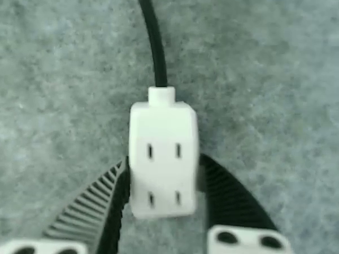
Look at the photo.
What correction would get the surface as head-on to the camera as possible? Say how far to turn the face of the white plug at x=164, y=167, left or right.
turn it left by 2°
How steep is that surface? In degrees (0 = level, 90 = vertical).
10°
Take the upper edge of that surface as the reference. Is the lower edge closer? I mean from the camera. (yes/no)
no
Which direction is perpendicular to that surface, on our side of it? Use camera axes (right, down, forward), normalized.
[0.06, 0.13, -0.99]
